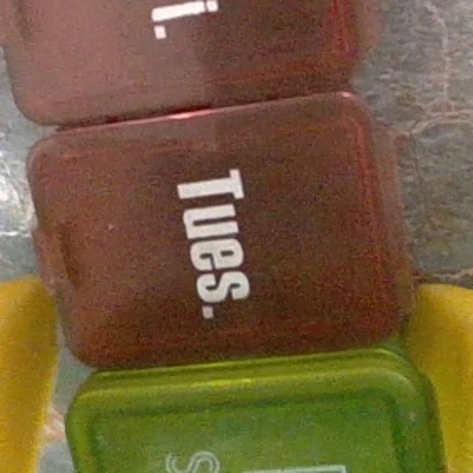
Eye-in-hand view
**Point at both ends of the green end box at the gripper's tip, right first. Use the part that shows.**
435,402 and 67,422

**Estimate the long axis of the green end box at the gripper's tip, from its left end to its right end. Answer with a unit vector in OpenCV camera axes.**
(0.99, -0.08, -0.12)

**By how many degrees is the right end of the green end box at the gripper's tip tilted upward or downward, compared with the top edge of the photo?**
3 degrees up

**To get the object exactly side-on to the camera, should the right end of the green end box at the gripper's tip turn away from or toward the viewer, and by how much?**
turn it 7 degrees away from the viewer

